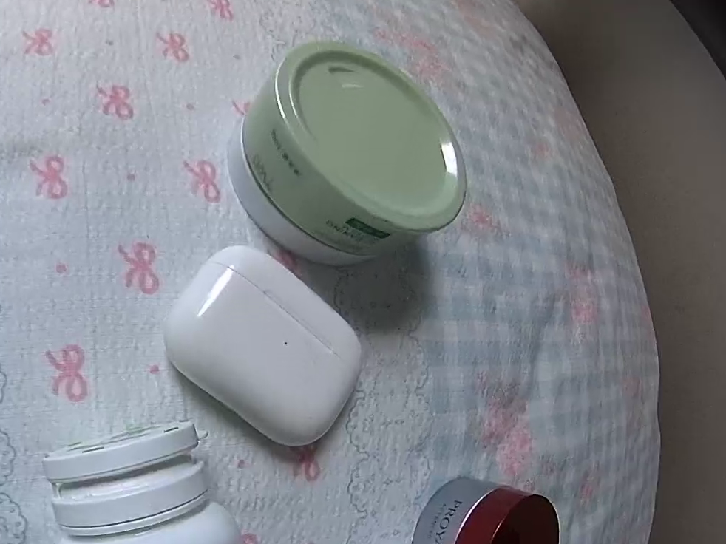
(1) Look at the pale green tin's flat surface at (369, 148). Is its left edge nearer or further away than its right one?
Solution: Nearer.
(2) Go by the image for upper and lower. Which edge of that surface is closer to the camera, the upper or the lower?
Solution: Lower.
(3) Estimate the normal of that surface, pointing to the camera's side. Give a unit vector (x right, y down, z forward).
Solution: x=0.56, y=-0.26, z=-0.78
